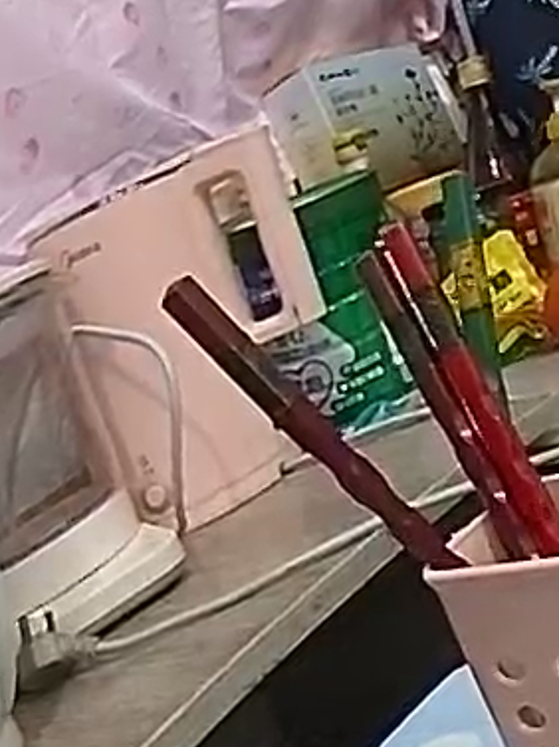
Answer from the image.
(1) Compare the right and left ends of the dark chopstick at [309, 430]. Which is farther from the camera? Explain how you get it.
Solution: Ends: right [455, 571]; left [169, 289]
Axis, left to right (right, down, forward): [0.71, 0.69, 0.16]
Result: The right end
